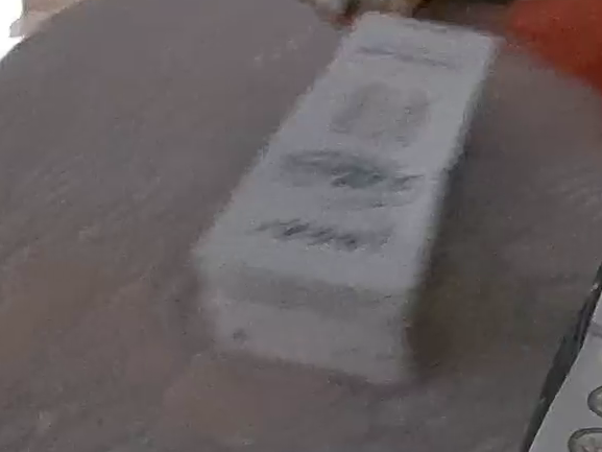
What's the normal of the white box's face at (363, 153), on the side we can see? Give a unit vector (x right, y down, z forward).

(-0.07, -0.74, -0.66)

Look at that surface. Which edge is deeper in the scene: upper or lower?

the upper edge

